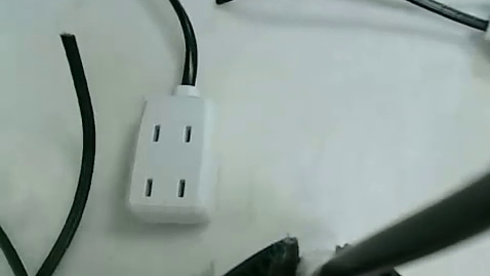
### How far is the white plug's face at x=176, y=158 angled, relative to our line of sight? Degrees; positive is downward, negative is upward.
-20

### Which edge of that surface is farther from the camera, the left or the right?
Left

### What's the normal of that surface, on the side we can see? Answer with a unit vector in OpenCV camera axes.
(-0.14, -0.37, -0.92)

